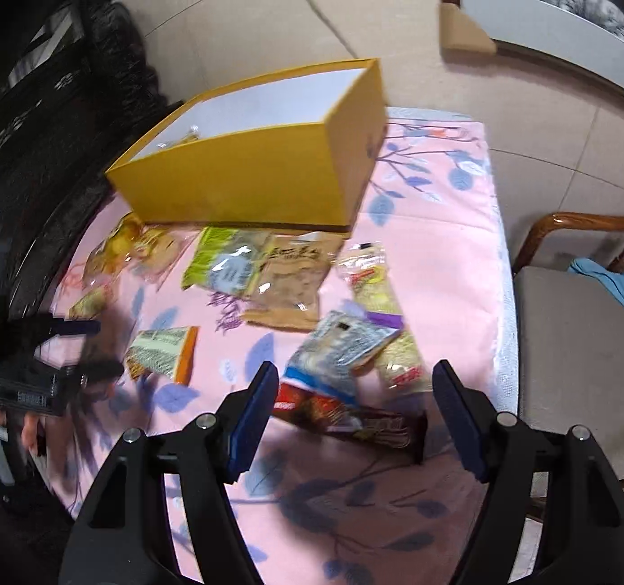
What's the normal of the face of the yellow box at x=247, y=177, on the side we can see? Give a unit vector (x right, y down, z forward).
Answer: x=-0.30, y=0.86, z=-0.42
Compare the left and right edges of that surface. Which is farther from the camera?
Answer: Left.
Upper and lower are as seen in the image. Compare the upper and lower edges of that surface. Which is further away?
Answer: Lower.
